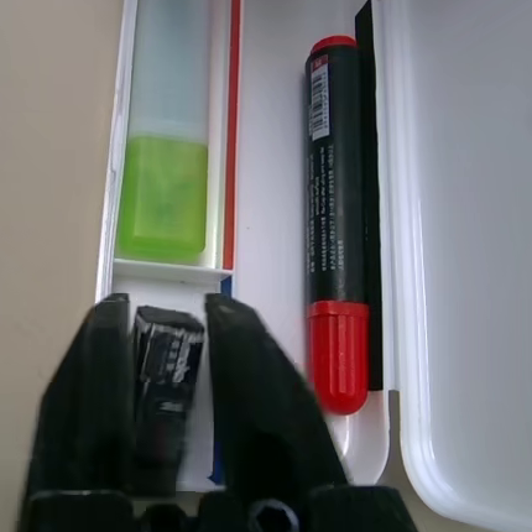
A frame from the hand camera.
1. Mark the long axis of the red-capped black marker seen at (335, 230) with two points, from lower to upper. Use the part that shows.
(339, 413) and (329, 36)
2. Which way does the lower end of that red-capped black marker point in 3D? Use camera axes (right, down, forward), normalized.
[0.00, 0.97, -0.24]
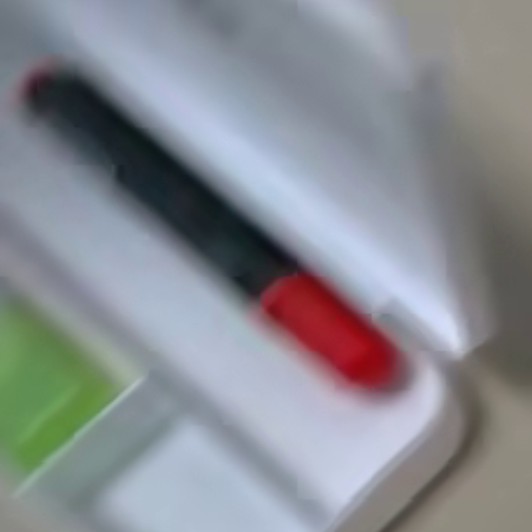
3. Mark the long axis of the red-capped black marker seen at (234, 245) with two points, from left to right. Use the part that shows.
(32, 72) and (391, 382)
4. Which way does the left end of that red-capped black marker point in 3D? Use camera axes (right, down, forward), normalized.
[-0.58, -0.53, 0.62]
